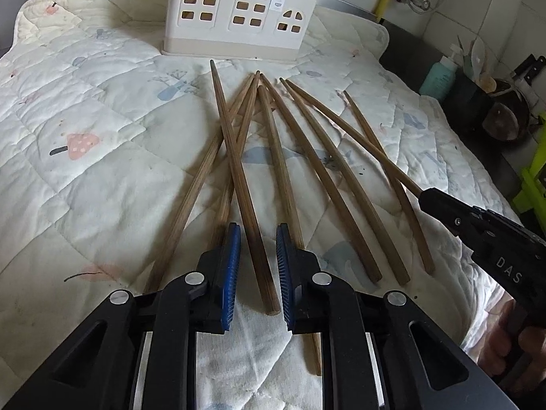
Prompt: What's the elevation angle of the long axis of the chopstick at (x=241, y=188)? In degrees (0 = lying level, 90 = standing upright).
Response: 0 degrees.

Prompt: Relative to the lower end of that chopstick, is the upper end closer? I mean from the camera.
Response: No.

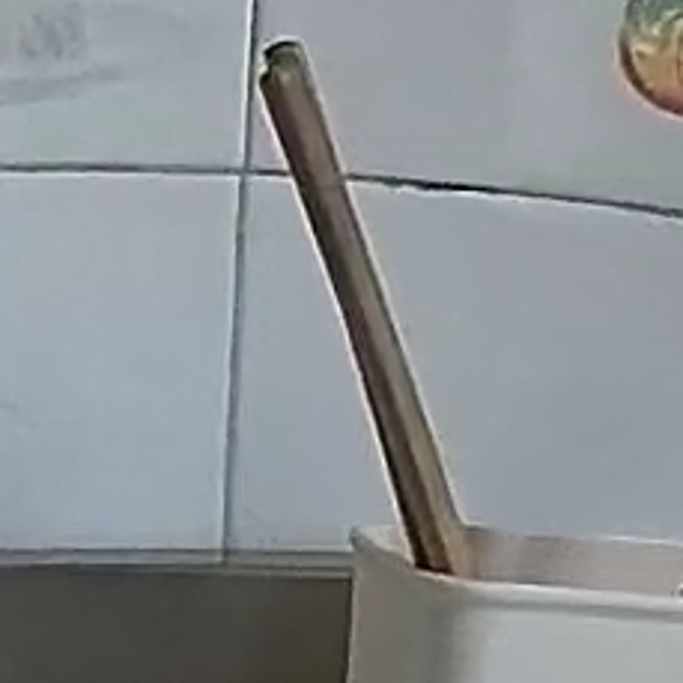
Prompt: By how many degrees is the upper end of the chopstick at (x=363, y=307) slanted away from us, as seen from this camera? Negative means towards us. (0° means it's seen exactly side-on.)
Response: -5

